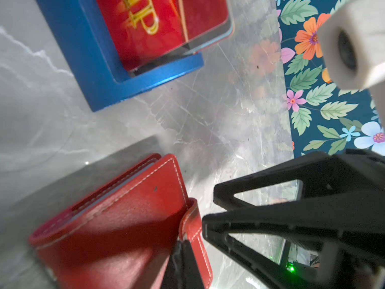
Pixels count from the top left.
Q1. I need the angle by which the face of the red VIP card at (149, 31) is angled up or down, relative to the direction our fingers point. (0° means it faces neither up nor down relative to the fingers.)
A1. Down by 5°

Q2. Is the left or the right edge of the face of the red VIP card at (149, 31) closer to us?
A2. Right

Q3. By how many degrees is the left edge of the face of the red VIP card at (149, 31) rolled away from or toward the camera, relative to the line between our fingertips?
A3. Away by 8°

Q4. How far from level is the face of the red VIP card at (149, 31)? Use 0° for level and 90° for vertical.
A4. 64°

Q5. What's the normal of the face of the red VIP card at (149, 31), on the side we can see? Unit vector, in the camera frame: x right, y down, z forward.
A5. x=-0.10, y=0.48, z=-0.87

